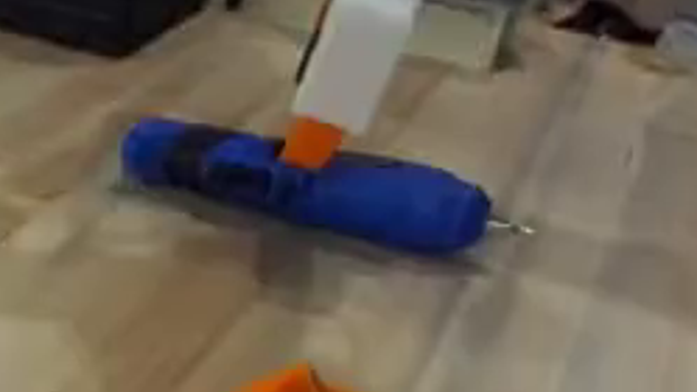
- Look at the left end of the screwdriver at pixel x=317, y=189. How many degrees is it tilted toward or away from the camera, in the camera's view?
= away by 10°
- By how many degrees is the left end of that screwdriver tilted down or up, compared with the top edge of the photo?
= up by 13°
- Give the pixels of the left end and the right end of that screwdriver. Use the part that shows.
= x=123, y=144 and x=528, y=238
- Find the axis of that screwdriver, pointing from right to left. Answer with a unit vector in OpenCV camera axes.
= x=-0.96, y=-0.25, z=0.14
